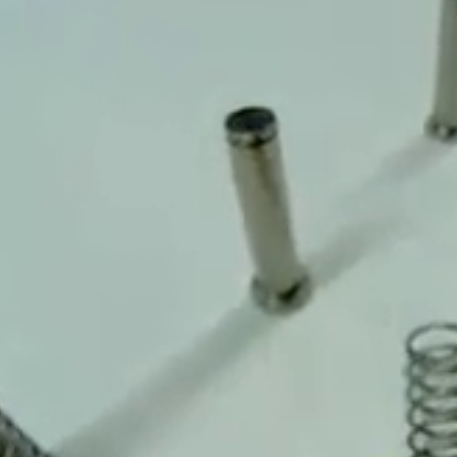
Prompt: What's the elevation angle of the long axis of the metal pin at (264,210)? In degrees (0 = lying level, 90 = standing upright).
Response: 90 degrees

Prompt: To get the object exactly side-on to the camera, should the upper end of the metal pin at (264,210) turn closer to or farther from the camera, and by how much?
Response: turn it farther from the camera by 45 degrees

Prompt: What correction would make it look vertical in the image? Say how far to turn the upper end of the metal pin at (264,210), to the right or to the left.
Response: turn it to the right by 11 degrees

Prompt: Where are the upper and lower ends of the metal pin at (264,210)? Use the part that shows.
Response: (247,107) and (286,311)

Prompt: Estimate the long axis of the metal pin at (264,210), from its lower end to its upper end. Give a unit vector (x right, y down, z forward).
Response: (-0.18, -0.69, -0.70)

